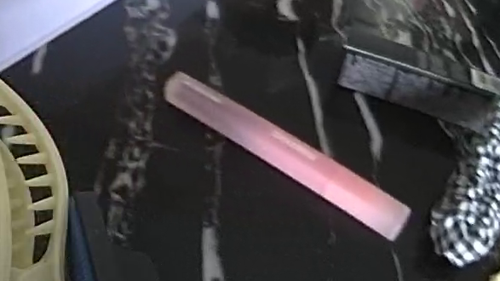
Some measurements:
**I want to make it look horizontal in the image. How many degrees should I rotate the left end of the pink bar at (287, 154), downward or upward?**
Turn it down by 32°.

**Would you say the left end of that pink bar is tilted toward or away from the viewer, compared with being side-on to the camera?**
Away.

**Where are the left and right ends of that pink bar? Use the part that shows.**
(167, 82) and (403, 228)

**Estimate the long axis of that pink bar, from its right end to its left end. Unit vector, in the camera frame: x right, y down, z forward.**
(-0.83, -0.50, 0.24)

